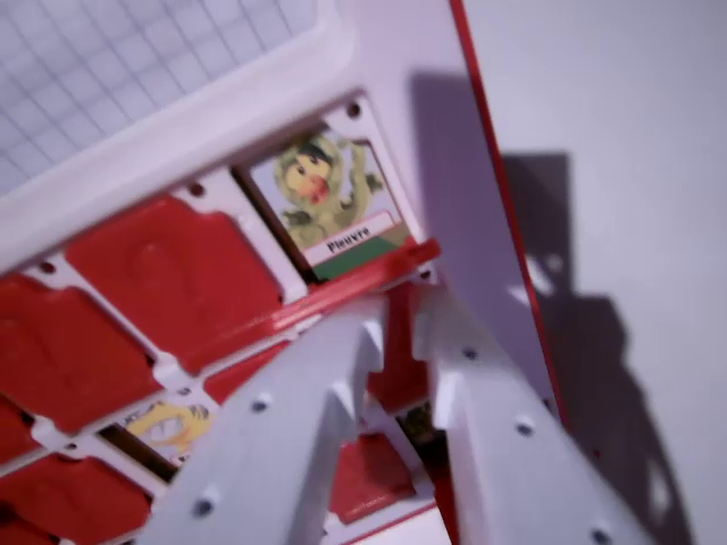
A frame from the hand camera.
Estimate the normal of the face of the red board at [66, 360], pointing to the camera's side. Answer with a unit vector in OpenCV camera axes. x=0.21, y=0.48, z=-0.85
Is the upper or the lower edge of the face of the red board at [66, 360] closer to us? Upper
